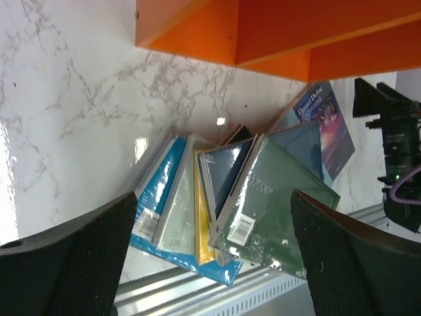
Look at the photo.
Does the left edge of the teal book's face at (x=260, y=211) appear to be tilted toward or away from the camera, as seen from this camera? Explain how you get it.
Normal (right, down, forward): (0.53, 0.08, -0.84)
Result: Toward.

